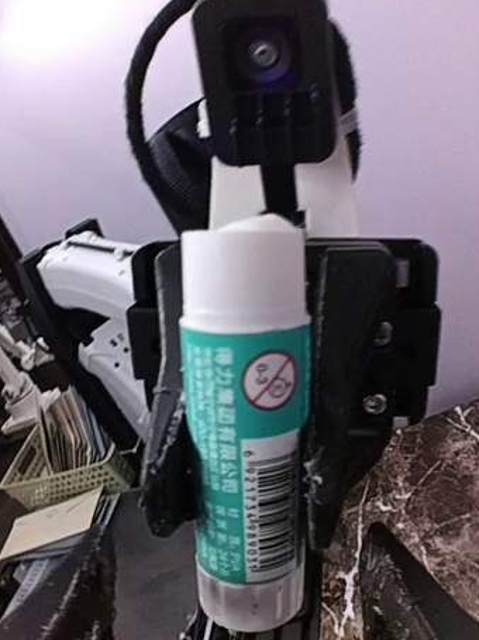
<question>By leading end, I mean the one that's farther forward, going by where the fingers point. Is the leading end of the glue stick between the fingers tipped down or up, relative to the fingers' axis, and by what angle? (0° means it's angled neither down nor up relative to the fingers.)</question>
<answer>up by 71°</answer>
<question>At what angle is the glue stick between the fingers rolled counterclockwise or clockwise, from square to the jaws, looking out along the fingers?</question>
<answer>counterclockwise by 1°</answer>
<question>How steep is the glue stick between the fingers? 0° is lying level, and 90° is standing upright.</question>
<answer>62°</answer>
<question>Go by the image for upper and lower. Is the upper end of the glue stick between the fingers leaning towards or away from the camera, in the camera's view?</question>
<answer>towards</answer>
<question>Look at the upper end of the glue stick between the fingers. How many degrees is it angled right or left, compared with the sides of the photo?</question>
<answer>left by 1°</answer>
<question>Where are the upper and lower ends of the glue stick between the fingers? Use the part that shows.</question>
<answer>[243, 215] and [249, 632]</answer>
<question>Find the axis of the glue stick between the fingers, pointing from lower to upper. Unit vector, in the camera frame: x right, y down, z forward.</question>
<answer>(-0.02, -0.99, -0.14)</answer>
